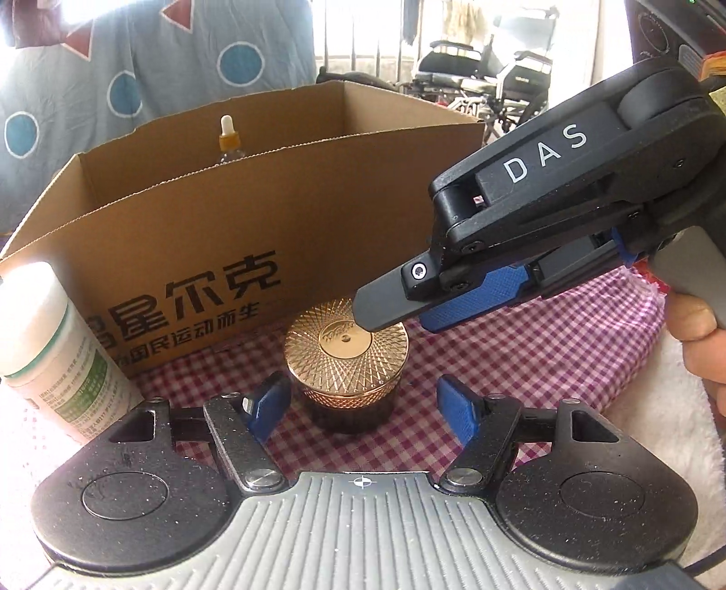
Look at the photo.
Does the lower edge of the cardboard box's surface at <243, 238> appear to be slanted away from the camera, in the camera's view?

Yep.

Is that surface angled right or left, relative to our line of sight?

Right.

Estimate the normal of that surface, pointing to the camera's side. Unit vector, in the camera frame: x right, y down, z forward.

[0.49, 0.61, -0.62]

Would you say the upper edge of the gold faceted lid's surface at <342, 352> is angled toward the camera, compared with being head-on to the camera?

Nope.

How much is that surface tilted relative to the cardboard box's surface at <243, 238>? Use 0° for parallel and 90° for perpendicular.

89 degrees.

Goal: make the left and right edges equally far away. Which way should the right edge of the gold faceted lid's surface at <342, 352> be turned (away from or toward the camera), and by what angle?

Turn it 5 degrees away from the camera.

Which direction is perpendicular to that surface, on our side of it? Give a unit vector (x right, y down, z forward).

[-0.03, -0.68, -0.73]

